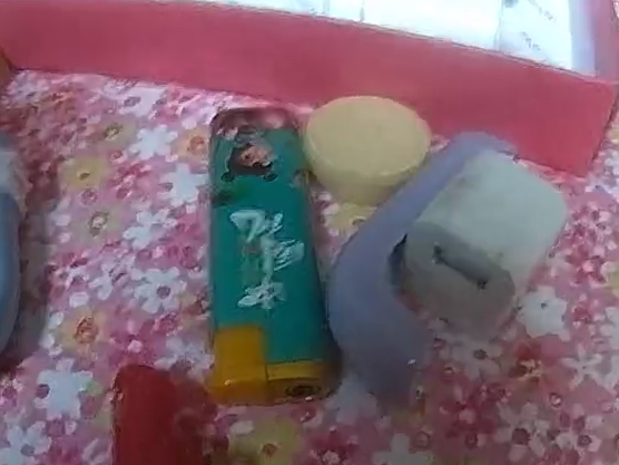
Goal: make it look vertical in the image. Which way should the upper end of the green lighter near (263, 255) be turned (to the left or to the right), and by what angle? turn it 4° to the right
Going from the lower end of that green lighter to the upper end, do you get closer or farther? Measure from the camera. farther
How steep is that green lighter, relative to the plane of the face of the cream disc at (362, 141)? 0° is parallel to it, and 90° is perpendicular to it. 2°
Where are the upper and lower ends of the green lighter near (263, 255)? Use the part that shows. (252, 107) and (273, 404)
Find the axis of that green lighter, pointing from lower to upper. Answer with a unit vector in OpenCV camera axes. (-0.09, -0.76, 0.65)
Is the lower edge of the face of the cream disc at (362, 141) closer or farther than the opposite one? closer
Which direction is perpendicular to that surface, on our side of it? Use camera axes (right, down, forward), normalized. (0.01, -0.62, -0.78)
